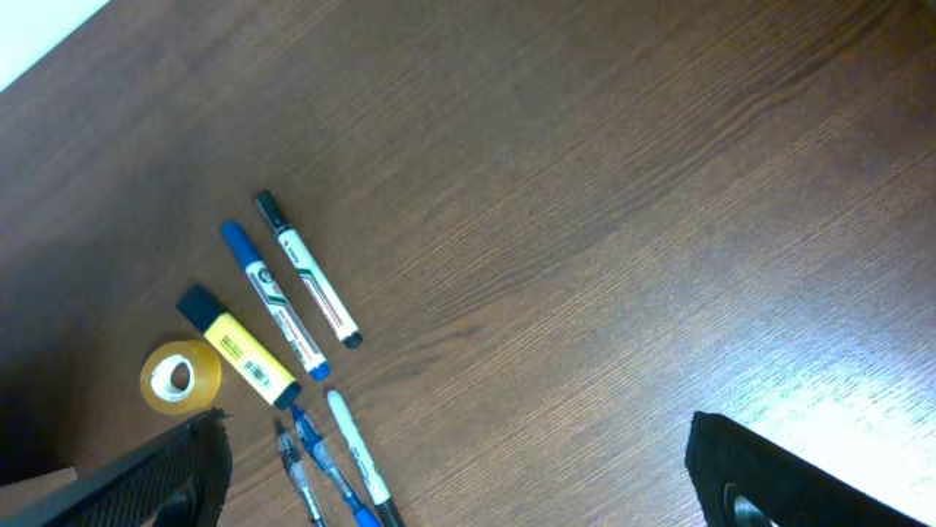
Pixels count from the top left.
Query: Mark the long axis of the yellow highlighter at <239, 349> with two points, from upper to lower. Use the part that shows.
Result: <184, 292> and <293, 402>
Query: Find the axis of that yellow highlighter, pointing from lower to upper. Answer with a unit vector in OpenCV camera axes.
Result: [-0.75, -0.65, 0.13]
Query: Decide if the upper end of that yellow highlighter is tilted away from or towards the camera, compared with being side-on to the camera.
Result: away
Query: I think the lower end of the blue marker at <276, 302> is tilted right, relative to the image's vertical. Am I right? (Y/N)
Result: Y
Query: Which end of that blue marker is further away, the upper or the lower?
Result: upper
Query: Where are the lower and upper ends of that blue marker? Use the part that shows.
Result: <324, 378> and <226, 222>
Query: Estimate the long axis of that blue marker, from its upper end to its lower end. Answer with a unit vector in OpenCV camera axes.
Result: [0.58, 0.80, -0.15]
